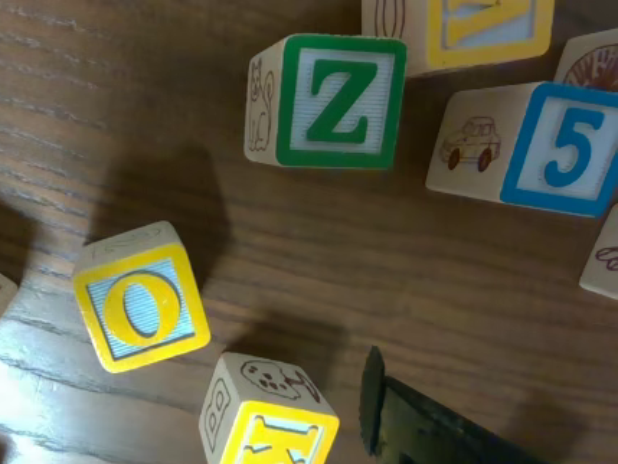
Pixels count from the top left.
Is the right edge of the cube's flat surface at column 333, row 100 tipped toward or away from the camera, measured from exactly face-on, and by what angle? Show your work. Normal (right, down, forward): (0.36, 0.20, -0.91)
Result: 23 degrees away from the camera.
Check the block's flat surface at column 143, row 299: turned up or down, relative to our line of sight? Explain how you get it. Normal (right, down, forward): (0.36, 0.20, -0.91)
Result: Down.
